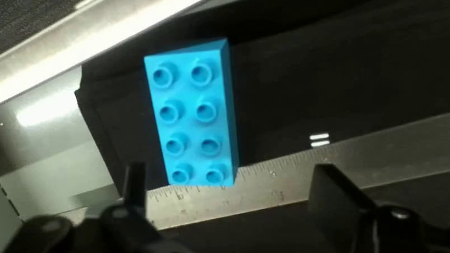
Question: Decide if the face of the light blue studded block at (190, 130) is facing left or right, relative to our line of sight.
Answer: left

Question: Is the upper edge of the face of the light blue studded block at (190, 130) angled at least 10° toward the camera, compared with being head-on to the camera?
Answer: yes

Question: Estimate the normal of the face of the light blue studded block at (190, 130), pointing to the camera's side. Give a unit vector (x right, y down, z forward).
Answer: [-0.11, 0.33, -0.94]

